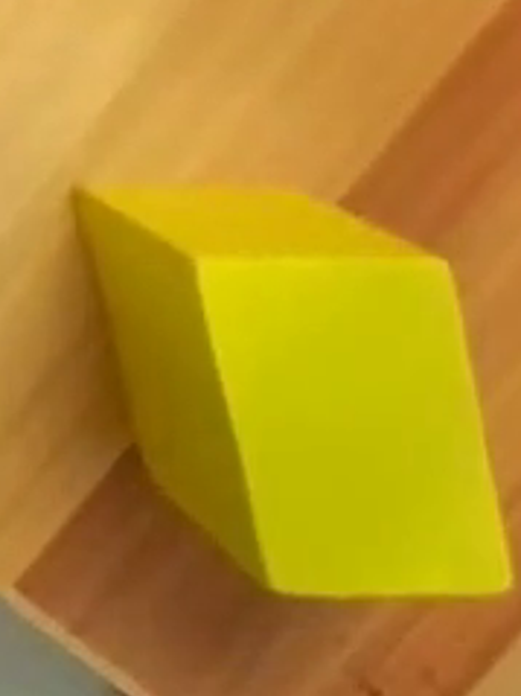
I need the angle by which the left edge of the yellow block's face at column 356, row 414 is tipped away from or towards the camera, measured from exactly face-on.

towards the camera by 24 degrees

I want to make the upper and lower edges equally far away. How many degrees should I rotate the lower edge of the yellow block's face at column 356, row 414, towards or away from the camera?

turn it towards the camera by 9 degrees

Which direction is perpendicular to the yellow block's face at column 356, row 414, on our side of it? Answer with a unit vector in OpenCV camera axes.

[0.37, 0.12, -0.92]

